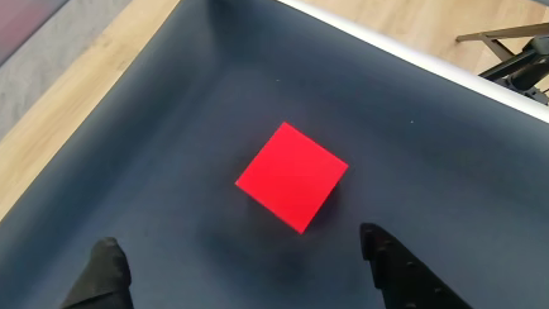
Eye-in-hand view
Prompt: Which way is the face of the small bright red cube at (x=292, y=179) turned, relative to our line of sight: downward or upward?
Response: Upward

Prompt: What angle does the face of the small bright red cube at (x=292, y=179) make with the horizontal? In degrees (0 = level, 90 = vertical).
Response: 2°

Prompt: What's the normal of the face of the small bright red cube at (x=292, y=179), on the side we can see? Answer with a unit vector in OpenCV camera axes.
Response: (-0.08, -0.25, -0.97)

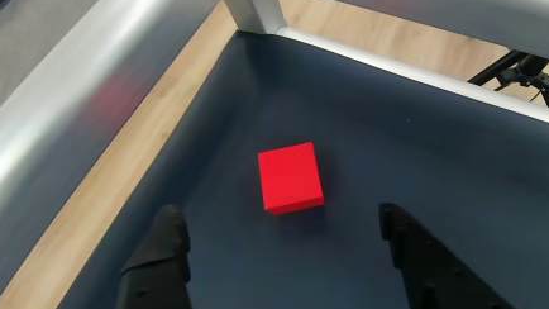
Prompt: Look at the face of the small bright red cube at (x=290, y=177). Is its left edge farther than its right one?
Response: Yes

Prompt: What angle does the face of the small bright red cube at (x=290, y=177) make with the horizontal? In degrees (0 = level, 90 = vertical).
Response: 1°

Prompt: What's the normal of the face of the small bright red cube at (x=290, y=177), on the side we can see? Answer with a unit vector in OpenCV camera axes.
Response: (-0.23, -0.27, -0.94)

